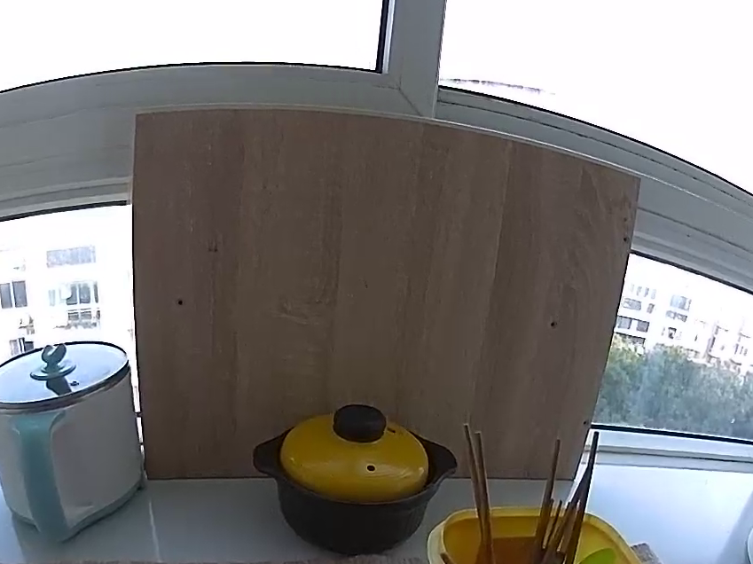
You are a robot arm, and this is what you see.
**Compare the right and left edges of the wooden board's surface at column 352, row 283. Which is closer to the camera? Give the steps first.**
Normal (right, down, forward): (0.19, 0.15, -0.97)
Result: Left

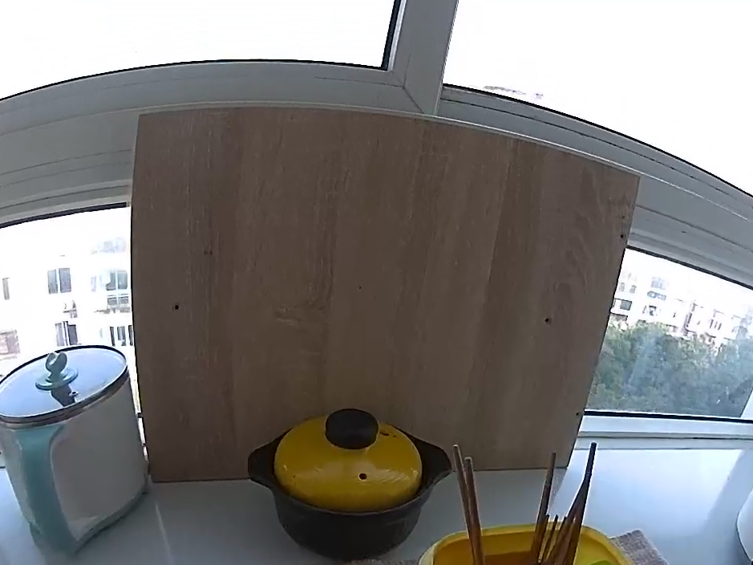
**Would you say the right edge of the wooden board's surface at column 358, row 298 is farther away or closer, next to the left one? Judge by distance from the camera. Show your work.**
Normal (right, down, forward): (0.17, 0.18, -0.97)
Result: Farther away

